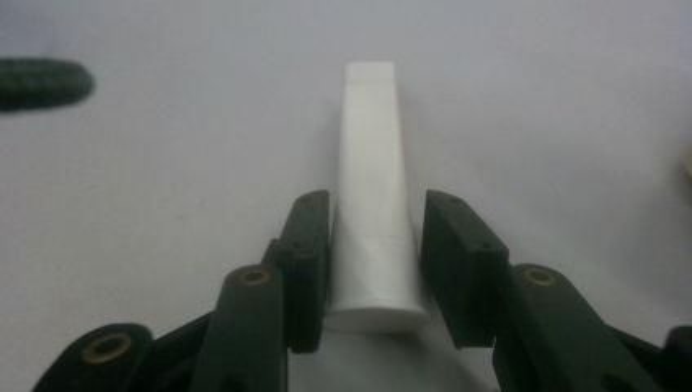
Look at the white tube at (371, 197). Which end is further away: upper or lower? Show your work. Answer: Ends: upper (368, 63); lower (372, 332)
Axis, lower to upper (right, down, forward): [0.03, -0.83, 0.56]
Result: Upper.
